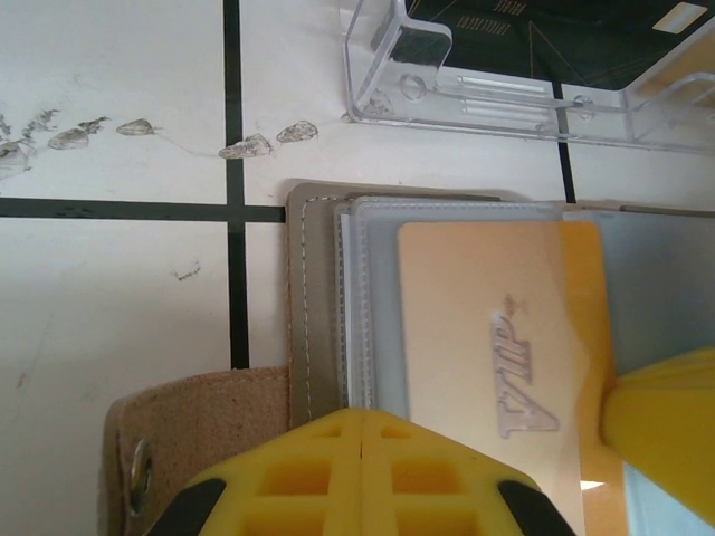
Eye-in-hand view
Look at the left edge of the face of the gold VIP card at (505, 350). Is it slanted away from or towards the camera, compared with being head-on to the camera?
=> towards the camera
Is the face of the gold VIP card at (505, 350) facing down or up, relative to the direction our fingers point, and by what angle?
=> 36 degrees up
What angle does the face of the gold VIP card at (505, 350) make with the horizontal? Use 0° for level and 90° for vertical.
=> 6 degrees
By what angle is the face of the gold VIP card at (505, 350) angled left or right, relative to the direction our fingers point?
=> 17 degrees right
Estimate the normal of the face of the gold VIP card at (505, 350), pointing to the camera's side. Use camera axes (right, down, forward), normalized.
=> [0.24, -0.16, -0.96]
